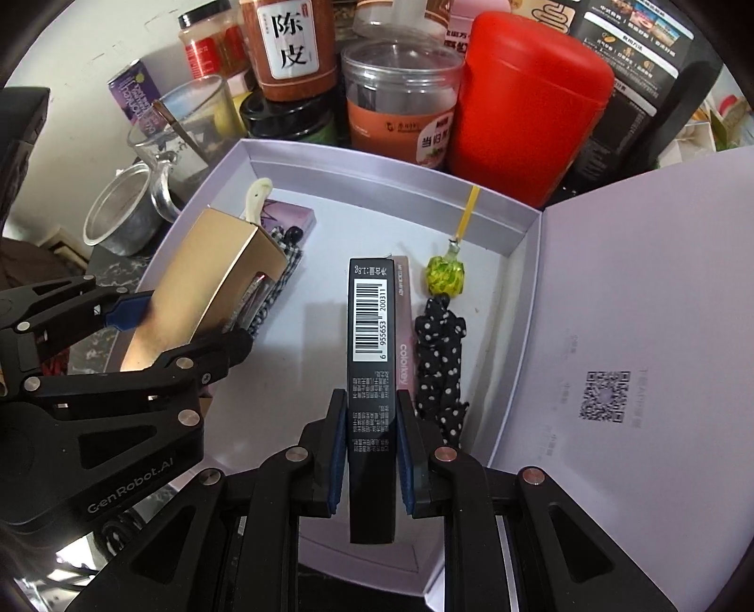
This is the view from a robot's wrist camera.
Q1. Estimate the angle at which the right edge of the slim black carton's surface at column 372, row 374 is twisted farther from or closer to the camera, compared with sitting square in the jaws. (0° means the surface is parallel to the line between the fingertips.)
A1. 2° closer

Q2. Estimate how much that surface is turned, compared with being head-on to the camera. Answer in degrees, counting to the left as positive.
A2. 2

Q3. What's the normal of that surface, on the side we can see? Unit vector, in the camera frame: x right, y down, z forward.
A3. [-0.02, -0.24, -0.97]

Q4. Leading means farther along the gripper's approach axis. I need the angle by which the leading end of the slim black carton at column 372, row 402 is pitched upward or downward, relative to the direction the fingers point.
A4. 64° up

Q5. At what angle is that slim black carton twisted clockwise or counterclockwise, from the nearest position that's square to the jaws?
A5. 1° CCW

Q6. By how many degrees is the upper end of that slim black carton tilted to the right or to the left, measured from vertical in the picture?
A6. 1° left

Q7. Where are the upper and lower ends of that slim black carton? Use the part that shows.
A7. column 370, row 258 and column 374, row 544

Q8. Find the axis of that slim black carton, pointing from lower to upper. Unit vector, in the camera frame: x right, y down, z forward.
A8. [-0.02, -0.97, 0.24]

